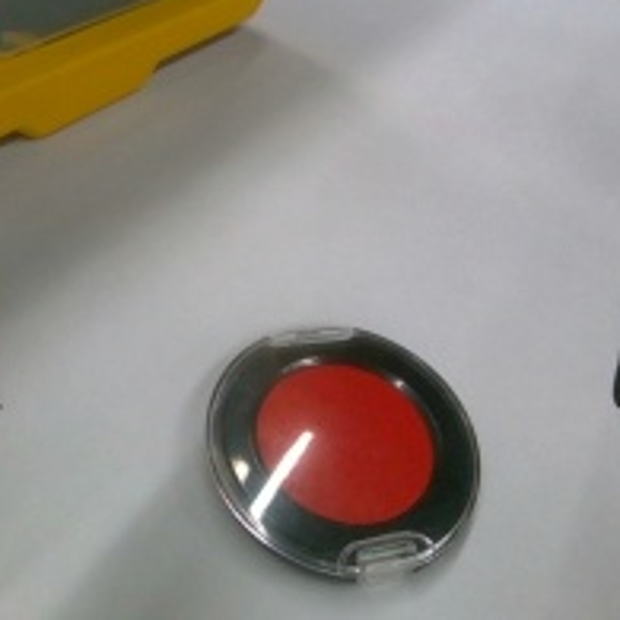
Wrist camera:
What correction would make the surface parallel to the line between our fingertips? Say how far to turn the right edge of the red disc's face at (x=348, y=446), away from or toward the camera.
Turn it 8° toward the camera
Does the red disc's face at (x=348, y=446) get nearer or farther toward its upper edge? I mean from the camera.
Farther
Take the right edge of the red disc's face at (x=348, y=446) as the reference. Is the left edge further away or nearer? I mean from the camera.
Nearer
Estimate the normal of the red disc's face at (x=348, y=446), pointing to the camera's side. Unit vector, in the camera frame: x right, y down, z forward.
(0.21, -0.63, -0.75)
